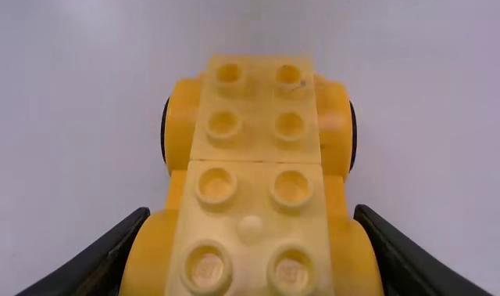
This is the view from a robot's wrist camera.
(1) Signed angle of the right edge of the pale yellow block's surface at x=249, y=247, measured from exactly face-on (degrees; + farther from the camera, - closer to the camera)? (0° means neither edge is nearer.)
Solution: -4
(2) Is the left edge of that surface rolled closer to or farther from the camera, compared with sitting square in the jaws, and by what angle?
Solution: Farther by 2°
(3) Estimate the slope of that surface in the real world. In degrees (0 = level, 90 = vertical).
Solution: 7°
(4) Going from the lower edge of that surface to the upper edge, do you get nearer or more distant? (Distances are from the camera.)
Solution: More distant
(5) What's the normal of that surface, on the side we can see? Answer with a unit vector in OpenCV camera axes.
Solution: [-0.06, -0.48, -0.88]
